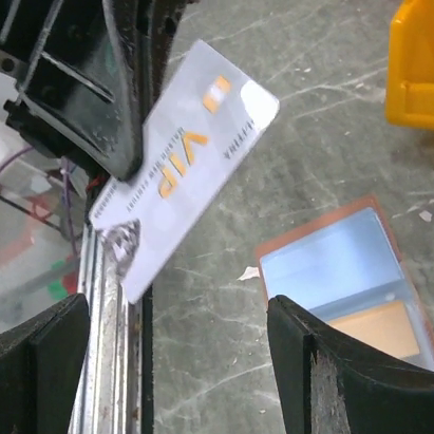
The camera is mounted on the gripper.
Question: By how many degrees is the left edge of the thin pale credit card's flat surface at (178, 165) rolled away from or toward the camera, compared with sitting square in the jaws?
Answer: Away by 43 deg

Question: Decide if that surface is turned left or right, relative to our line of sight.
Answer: Left

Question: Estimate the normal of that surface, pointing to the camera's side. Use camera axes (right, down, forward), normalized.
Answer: x=-0.64, y=-0.22, z=-0.74

